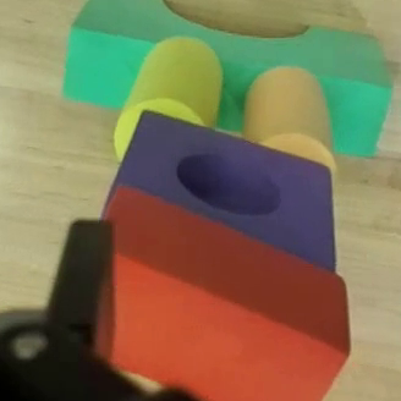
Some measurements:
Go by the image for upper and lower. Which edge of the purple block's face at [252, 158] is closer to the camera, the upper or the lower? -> the lower edge
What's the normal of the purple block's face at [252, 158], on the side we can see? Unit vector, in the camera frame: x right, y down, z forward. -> (0.29, -0.82, -0.50)
